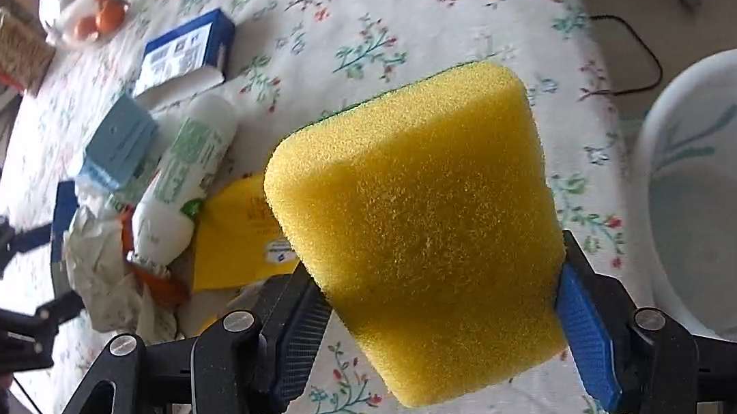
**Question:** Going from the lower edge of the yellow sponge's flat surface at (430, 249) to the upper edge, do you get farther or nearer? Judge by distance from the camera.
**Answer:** Nearer

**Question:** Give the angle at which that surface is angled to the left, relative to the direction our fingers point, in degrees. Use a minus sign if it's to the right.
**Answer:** -8

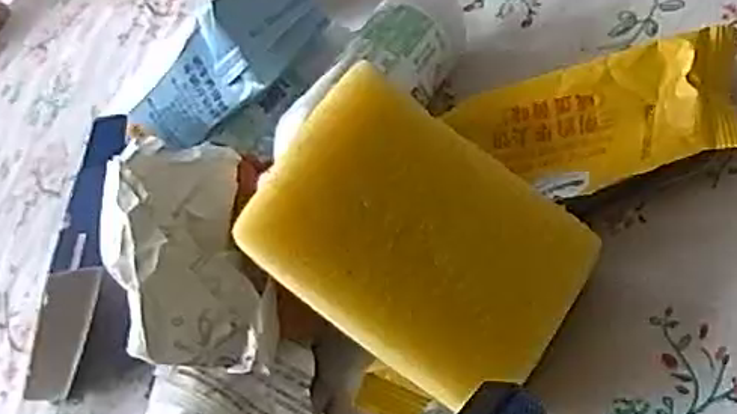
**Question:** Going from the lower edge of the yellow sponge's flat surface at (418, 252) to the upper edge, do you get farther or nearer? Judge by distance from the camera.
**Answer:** Farther

